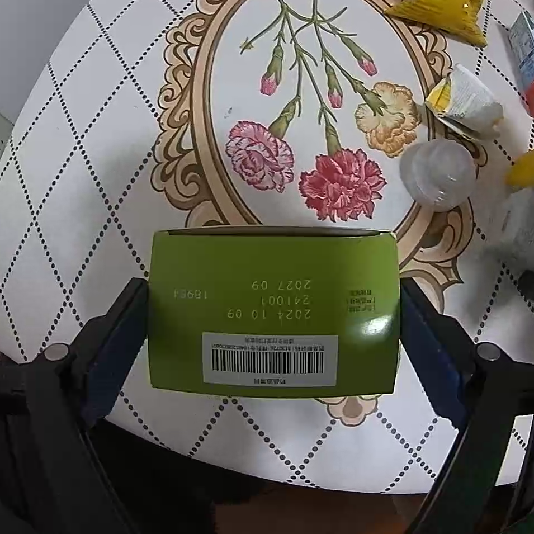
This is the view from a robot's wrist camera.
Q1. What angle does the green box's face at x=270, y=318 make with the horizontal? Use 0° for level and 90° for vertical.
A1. 1 deg

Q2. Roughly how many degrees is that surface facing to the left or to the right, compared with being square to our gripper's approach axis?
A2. To the left by 4 deg

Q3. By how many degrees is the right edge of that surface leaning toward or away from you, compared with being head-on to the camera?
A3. Toward me by 2 deg

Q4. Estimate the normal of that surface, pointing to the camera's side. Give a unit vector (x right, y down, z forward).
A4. (-0.05, -0.08, -1.00)

